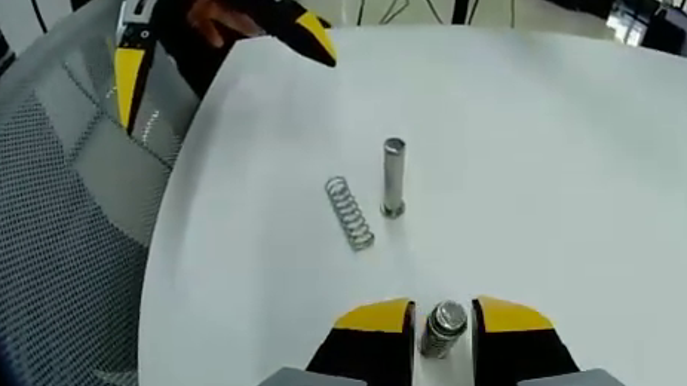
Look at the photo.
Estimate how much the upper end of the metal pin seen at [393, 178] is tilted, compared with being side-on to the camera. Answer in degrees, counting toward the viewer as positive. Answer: 50
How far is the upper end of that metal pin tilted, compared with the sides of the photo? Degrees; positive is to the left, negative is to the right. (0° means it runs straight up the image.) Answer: -2
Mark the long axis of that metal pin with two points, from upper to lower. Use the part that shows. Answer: [395, 138] and [392, 217]
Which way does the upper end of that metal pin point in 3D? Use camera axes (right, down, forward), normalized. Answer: [-0.10, -0.62, -0.77]
